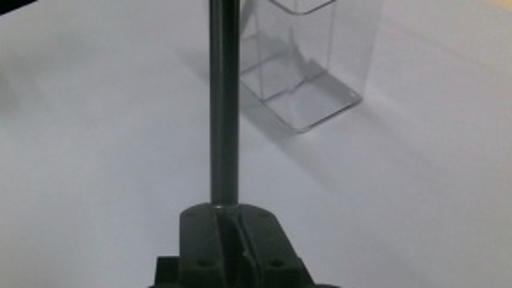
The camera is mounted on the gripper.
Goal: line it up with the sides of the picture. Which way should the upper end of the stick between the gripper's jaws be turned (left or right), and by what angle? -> turn it 1° left
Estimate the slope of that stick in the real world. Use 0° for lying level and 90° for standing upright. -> 47°
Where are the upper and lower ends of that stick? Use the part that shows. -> (225,0) and (223,203)
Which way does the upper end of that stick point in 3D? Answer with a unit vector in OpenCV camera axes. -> [0.01, -1.00, -0.05]
